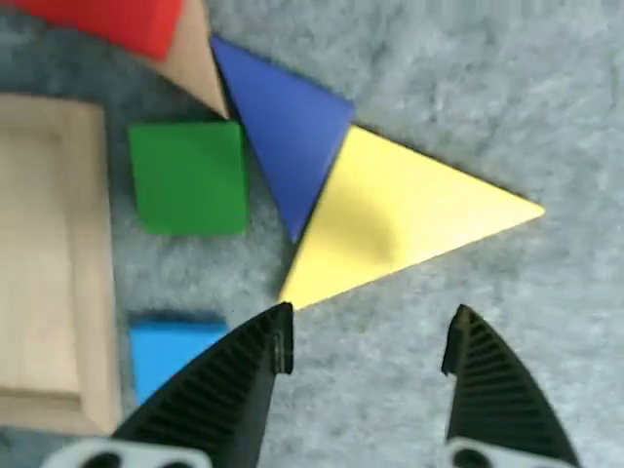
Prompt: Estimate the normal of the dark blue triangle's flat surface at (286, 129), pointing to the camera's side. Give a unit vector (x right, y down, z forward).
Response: (0.01, 0.26, -0.97)

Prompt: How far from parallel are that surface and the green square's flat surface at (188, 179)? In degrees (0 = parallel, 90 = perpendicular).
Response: 4 deg

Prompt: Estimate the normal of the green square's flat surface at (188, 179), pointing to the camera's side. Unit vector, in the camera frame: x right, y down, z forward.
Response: (-0.05, 0.24, -0.97)

